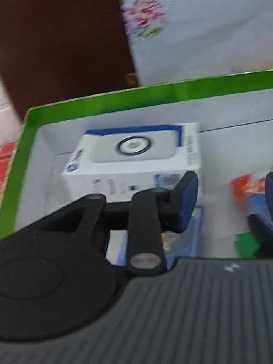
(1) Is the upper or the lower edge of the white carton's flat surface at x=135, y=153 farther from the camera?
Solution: Upper
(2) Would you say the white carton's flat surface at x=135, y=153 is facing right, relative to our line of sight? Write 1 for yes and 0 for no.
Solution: 0
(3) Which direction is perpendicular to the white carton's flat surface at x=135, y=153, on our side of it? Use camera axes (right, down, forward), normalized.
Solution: x=-0.20, y=-0.75, z=-0.63
